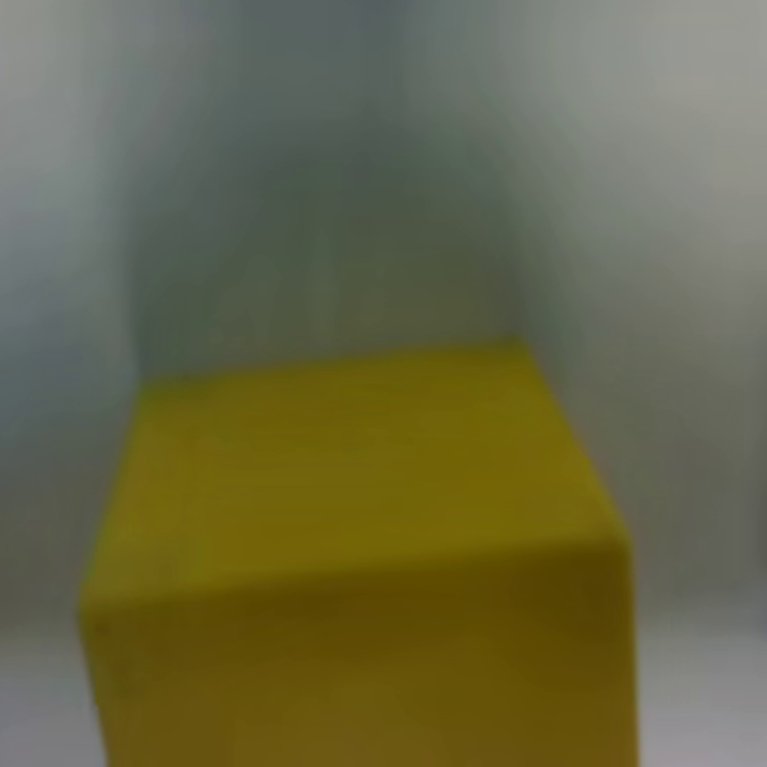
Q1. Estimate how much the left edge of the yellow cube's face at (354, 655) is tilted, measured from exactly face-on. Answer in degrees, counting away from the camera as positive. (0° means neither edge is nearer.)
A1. -4

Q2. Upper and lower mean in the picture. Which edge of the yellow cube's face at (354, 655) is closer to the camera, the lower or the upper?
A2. Upper

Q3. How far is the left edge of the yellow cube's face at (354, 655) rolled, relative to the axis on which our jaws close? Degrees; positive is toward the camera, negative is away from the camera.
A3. 3

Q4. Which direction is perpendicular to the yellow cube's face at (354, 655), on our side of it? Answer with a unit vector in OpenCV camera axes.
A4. x=0.09, y=0.33, z=-0.94

